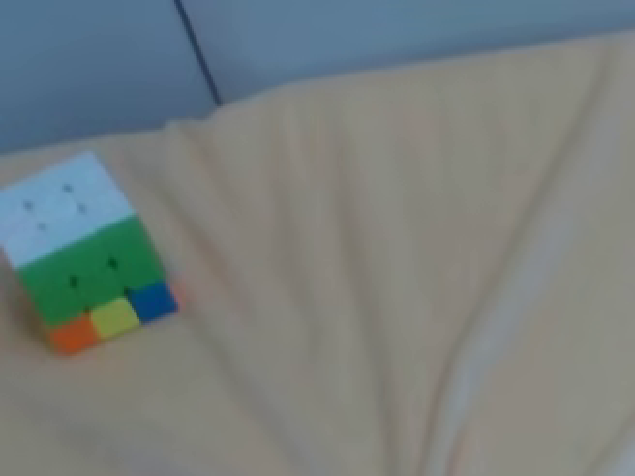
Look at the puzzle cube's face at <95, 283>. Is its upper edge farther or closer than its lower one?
closer
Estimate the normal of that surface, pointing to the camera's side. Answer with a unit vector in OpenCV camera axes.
[0.34, 0.49, -0.81]
